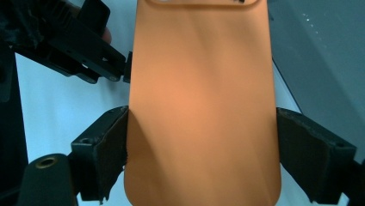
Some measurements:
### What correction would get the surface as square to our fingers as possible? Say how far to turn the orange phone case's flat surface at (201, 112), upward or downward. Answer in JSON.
{"turn": "down", "degrees": 28}

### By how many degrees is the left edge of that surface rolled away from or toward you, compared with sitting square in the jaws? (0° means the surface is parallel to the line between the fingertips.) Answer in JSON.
{"direction": "away", "degrees": 2}

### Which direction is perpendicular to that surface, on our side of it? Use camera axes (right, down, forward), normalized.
x=-0.02, y=-0.18, z=-0.98

